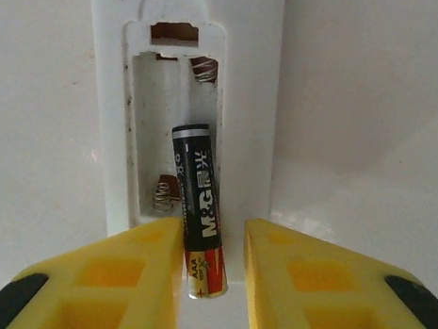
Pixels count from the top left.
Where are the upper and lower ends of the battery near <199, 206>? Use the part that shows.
<192, 124> and <207, 297>
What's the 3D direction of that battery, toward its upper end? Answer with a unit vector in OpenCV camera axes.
[-0.08, -0.97, -0.22]
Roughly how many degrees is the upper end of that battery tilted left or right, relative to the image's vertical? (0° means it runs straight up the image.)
left by 5°
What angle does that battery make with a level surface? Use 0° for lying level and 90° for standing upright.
13°
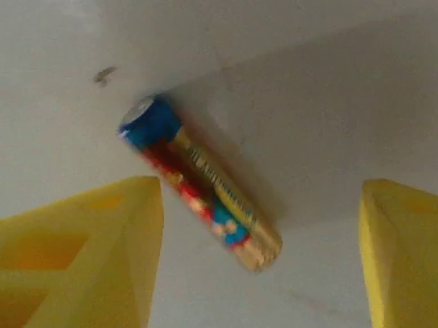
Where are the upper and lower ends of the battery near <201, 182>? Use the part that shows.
<134, 106> and <271, 262>
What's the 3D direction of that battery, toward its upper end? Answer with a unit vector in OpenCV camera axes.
[-0.57, -0.66, -0.49]
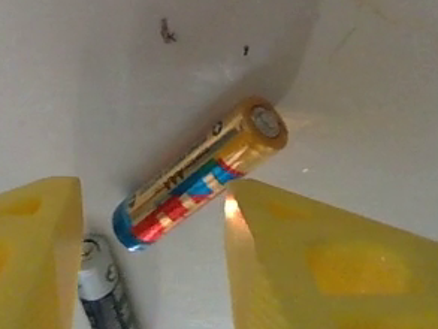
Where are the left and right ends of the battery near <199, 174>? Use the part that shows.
<117, 238> and <277, 111>
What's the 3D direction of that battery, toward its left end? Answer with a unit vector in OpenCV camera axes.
[-0.63, 0.48, 0.61]
